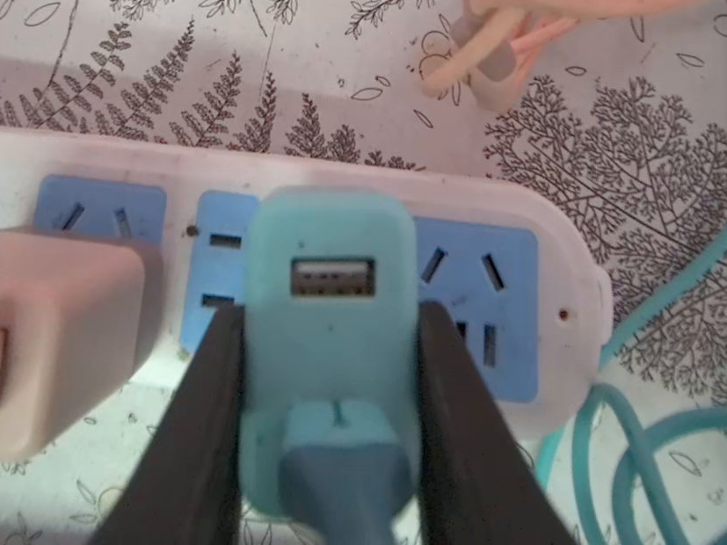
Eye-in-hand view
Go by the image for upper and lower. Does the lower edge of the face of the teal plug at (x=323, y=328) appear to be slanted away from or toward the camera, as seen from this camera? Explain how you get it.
Normal (right, down, forward): (0.05, 0.15, -0.99)
Result: Away from the camera.

